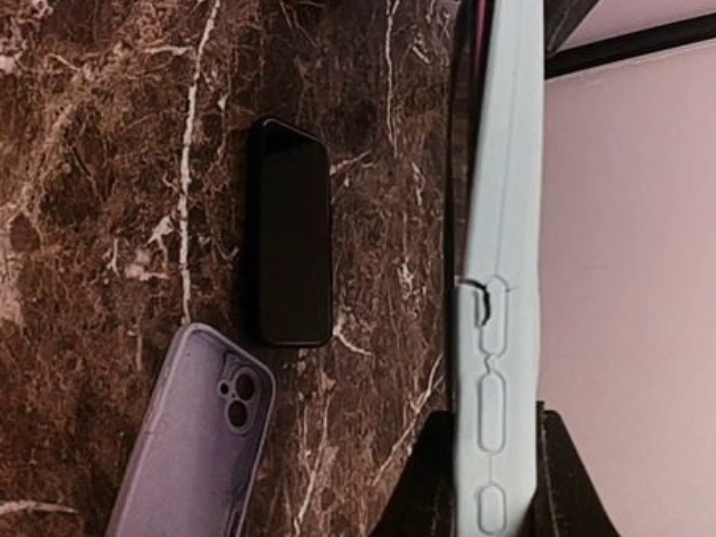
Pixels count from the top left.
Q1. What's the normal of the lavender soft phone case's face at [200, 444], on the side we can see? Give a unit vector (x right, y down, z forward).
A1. (0.82, -0.11, -0.56)

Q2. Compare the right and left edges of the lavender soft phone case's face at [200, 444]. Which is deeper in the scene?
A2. Right

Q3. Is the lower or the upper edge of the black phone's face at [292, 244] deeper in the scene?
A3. Upper

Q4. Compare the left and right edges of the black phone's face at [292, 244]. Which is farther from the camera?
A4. Right

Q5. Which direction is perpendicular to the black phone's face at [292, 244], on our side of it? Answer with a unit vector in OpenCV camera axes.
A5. (0.79, -0.10, -0.60)

